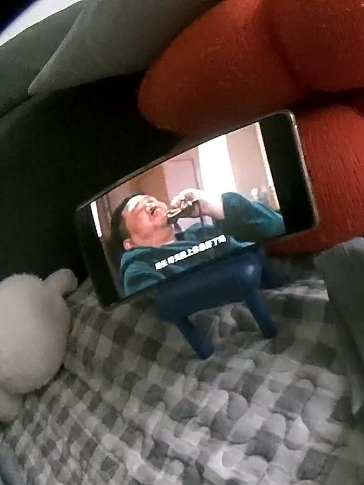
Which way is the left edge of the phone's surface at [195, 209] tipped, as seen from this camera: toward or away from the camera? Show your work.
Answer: Normal (right, down, forward): x=-0.41, y=0.09, z=-0.91
Result: away from the camera
